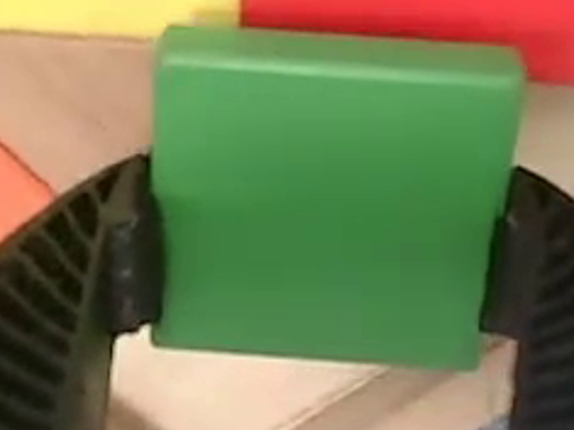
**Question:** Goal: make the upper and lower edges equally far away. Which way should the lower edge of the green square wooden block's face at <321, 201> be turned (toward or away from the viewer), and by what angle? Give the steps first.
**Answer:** Normal (right, down, forward): x=-0.02, y=0.55, z=-0.83
Result: Turn it 33 degrees toward the viewer.

